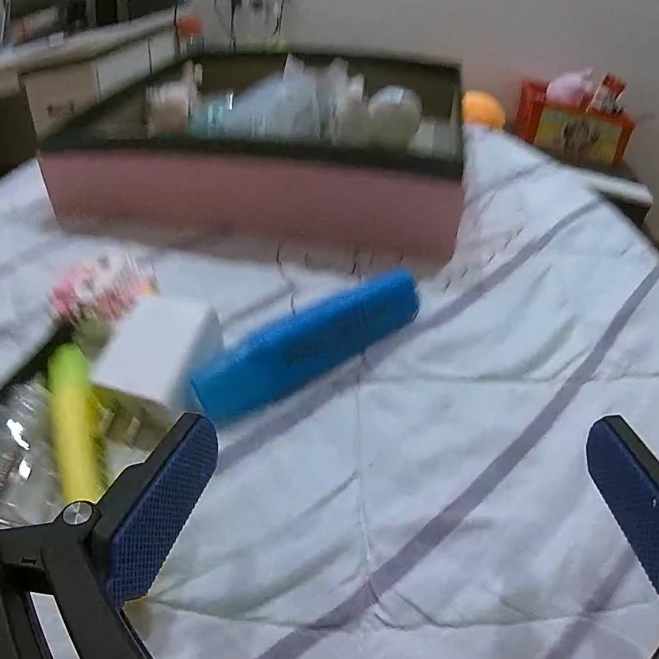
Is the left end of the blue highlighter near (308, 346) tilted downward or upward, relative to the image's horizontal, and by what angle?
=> Downward by 28 degrees.
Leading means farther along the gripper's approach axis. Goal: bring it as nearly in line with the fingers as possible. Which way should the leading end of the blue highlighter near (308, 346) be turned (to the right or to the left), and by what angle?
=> Turn it to the left by 52 degrees.
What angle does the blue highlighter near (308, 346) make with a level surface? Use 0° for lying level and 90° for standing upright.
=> 3 degrees.
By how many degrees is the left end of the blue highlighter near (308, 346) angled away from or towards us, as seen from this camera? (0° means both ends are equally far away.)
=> Towards us by 18 degrees.
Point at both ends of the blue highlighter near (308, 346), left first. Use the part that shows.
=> (200, 404) and (417, 287)
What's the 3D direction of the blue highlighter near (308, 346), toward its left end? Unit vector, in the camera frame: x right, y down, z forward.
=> [-0.83, 0.44, -0.34]
